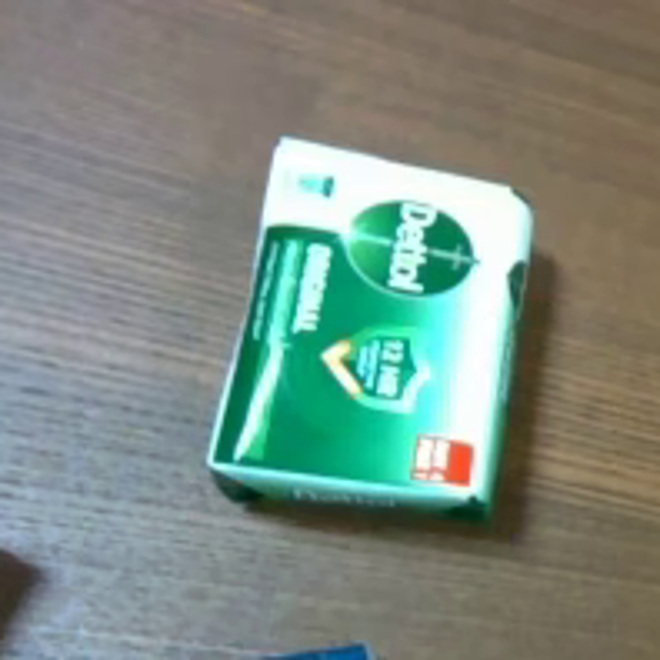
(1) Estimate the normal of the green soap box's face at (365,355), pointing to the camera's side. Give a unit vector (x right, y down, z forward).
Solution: [-0.11, -0.43, -0.90]
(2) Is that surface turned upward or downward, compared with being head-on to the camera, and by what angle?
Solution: 25 degrees upward
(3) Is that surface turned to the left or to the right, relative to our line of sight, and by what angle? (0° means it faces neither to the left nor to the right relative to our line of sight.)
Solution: 6 degrees to the left
